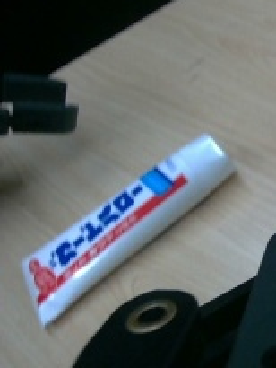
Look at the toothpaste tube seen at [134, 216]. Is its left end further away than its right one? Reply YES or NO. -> YES
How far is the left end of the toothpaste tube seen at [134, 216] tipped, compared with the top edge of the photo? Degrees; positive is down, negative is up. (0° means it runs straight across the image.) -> 37
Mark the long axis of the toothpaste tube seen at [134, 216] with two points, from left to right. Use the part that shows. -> [17, 305] and [221, 149]
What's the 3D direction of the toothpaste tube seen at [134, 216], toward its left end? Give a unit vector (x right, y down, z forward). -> x=-0.74, y=0.64, z=0.21
